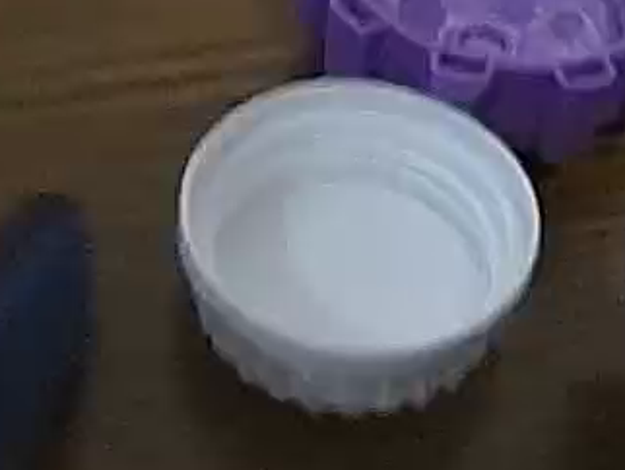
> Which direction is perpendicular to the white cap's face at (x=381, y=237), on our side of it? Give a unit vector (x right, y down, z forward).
(-0.01, -0.30, -0.95)
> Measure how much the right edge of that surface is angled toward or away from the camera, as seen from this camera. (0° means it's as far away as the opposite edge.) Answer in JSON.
{"direction": "away", "degrees": 2}
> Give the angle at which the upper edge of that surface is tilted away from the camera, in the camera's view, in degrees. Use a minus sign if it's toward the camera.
17
